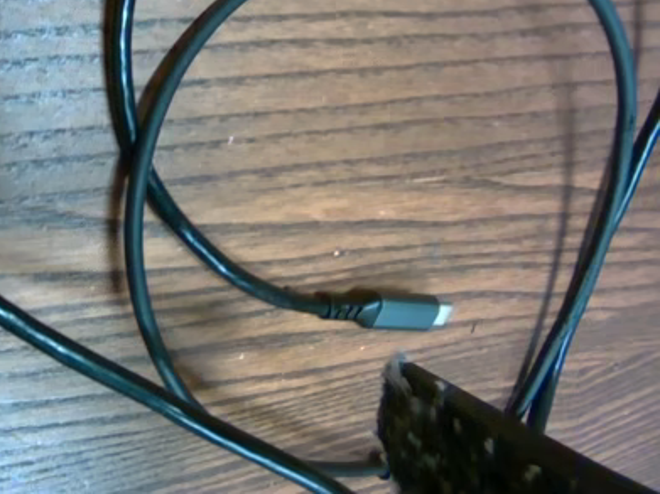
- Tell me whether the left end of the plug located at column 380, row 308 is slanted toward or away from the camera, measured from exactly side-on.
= Toward the camera
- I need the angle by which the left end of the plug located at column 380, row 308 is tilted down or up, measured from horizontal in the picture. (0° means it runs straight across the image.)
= 4° up
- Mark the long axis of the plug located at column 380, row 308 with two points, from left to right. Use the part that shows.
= column 316, row 303 and column 451, row 314
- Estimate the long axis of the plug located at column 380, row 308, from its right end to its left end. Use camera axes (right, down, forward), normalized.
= [-0.83, -0.08, -0.56]
